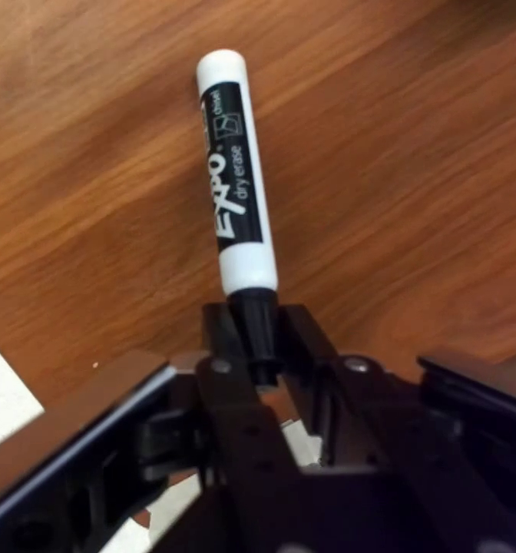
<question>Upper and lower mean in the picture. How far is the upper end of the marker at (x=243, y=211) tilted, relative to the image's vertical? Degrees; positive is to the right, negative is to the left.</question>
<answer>-8</answer>
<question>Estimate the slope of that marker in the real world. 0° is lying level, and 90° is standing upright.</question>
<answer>37 degrees.</answer>
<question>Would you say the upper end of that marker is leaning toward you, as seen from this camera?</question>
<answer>No.</answer>
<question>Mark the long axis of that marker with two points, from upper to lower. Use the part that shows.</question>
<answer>(x=219, y=50) and (x=265, y=364)</answer>
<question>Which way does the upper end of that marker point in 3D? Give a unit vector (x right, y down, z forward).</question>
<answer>x=-0.14, y=-0.95, z=0.29</answer>
